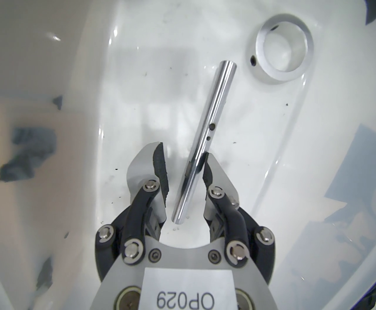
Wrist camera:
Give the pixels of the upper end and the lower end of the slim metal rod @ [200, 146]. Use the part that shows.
[228, 60] and [175, 223]
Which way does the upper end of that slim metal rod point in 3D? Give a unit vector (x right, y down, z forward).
x=0.29, y=-0.94, z=-0.19
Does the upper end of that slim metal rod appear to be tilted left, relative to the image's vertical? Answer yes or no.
no
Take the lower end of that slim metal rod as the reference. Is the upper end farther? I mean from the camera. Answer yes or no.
no
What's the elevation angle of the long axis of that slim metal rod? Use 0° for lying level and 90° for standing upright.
2 degrees
